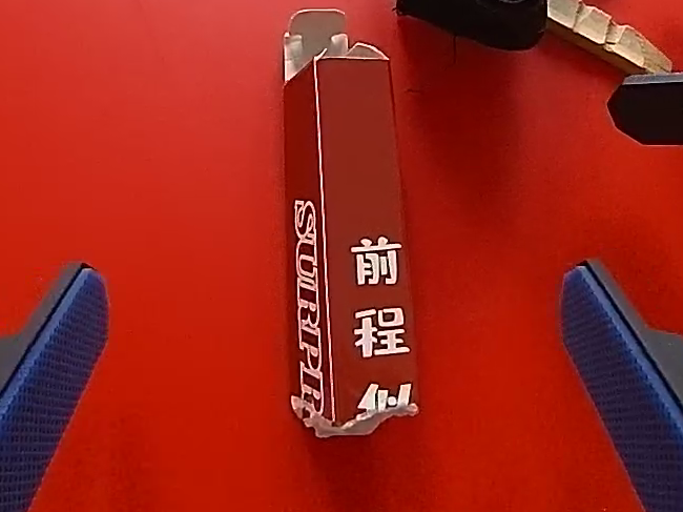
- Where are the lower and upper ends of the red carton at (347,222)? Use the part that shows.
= (362,434) and (332,9)
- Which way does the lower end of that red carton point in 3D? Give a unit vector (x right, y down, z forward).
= [0.06, 0.97, -0.23]
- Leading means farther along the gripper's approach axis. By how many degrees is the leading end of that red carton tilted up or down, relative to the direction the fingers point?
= up by 48 degrees
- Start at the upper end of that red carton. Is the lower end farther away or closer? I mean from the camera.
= closer
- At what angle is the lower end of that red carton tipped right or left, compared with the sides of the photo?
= right by 4 degrees
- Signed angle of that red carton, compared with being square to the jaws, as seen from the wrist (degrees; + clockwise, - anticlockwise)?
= -5
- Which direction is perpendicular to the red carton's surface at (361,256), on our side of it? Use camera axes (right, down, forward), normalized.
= [0.09, -0.24, -0.97]
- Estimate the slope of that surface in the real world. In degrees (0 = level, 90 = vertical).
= 0 degrees
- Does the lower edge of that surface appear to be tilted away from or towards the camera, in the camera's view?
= towards the camera
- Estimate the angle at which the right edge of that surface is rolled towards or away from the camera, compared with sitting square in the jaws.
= away from the camera by 4 degrees
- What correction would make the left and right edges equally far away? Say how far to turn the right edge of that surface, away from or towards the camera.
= turn it towards the camera by 7 degrees
